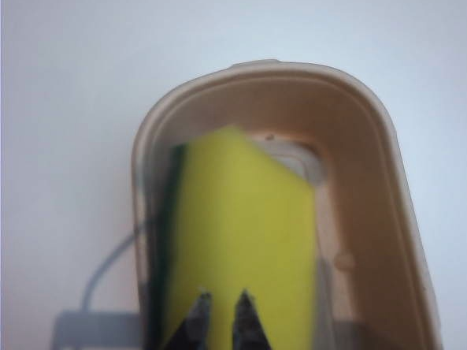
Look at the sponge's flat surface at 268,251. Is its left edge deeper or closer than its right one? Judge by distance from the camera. closer
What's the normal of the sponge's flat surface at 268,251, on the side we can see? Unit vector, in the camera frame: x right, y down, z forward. [0.70, -0.10, -0.71]
